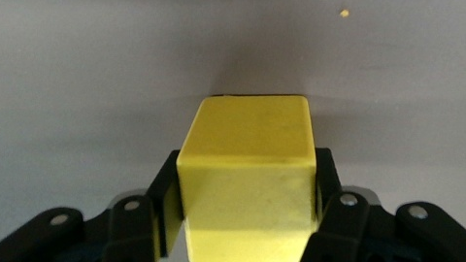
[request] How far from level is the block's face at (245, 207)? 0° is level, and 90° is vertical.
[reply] 1°
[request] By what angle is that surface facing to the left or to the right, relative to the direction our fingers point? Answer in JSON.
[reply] {"direction": "left", "degrees": 2}
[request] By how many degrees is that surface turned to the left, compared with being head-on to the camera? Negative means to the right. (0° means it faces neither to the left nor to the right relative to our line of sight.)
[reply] 7
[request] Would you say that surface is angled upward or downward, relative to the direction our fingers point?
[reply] Down
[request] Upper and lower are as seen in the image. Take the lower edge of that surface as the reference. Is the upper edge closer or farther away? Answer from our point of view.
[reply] Closer
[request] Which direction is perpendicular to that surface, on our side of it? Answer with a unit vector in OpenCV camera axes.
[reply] (-0.13, 0.52, -0.85)
